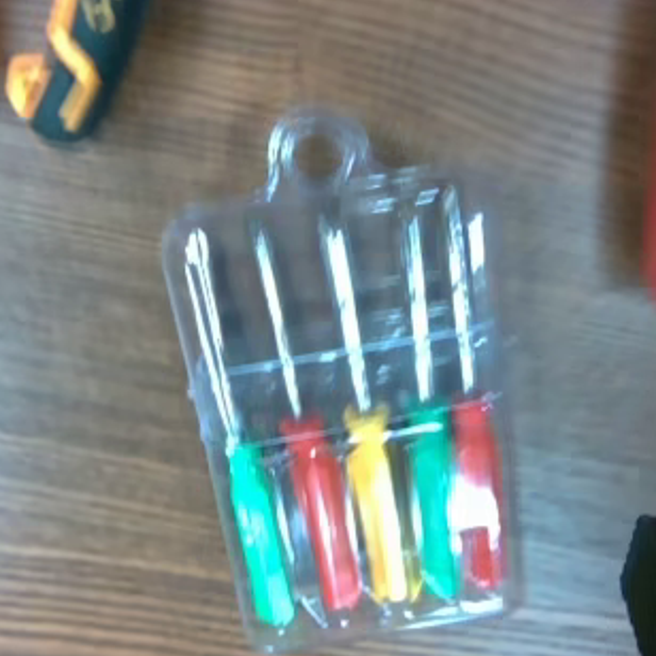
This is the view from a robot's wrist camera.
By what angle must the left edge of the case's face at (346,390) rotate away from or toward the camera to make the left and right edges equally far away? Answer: turn it away from the camera by 6°
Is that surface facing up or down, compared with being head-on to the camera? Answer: down
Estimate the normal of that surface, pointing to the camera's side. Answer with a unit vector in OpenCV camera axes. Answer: x=0.07, y=0.29, z=-0.95
